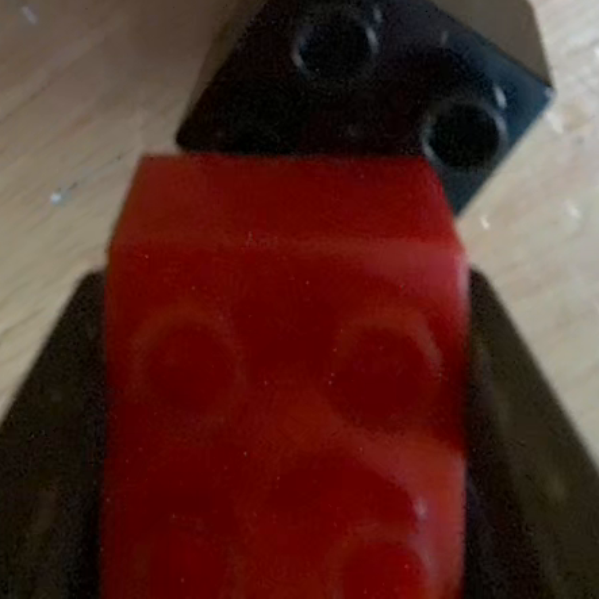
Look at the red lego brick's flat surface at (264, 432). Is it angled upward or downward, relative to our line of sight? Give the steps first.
Normal (right, down, forward): [0.01, 0.26, -0.96]
Result: Down.
